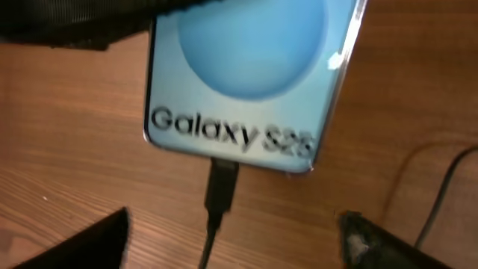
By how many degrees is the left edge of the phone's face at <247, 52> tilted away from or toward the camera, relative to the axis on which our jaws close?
5° away from the camera
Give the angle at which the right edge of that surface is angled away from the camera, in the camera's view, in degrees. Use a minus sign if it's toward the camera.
-3
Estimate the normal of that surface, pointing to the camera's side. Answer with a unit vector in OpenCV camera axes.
[-0.08, 0.25, -0.97]
